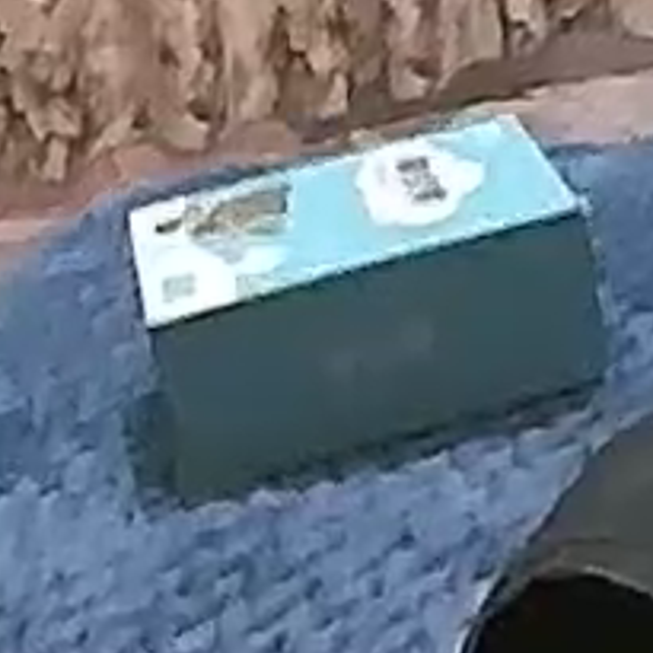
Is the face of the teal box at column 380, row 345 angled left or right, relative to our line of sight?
Right.
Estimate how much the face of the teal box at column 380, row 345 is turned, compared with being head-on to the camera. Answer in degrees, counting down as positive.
20
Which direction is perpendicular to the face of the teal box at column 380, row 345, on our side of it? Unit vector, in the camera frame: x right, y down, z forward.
x=0.14, y=0.33, z=-0.93
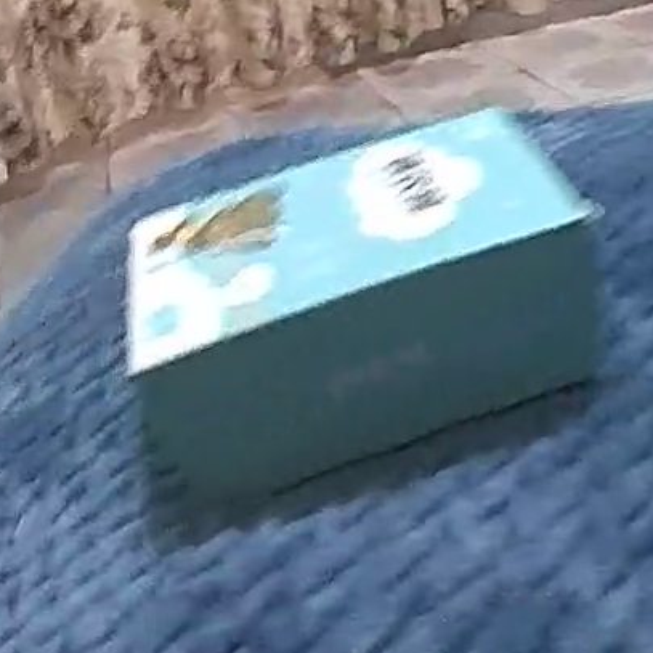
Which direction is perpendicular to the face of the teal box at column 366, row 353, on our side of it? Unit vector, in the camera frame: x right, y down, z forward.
x=0.15, y=0.47, z=-0.87
